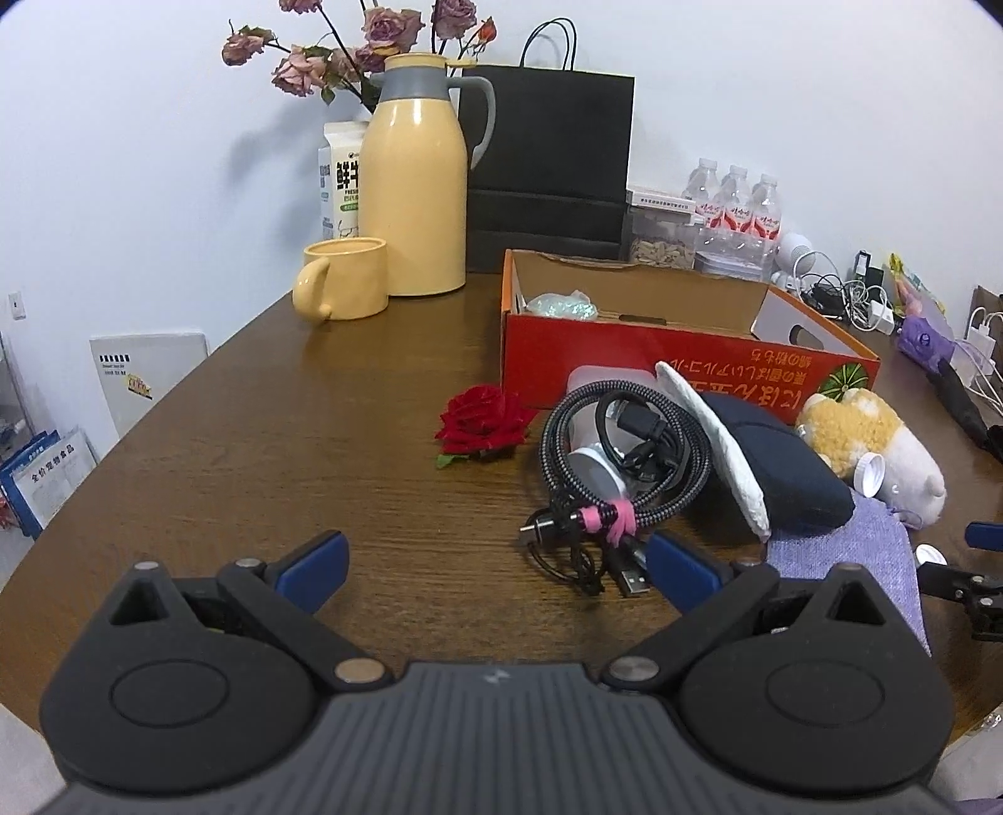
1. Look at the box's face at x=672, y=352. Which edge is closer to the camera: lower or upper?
The upper edge.
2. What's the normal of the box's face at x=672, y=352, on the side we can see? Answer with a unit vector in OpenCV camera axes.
(-0.02, 0.55, -0.84)
